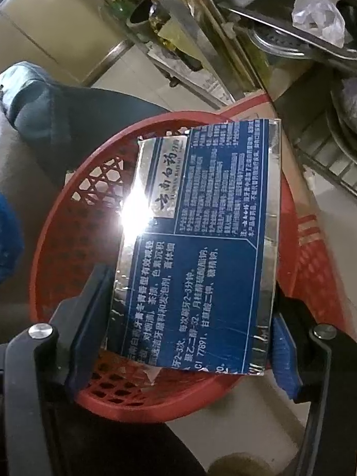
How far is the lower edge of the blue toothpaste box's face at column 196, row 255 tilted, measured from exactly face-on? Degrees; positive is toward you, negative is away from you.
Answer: 12
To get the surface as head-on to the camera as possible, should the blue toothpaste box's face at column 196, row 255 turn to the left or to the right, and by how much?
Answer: turn it right by 15°
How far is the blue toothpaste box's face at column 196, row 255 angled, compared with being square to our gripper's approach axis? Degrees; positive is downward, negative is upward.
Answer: -40
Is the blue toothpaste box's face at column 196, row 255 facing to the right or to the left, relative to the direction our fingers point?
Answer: left
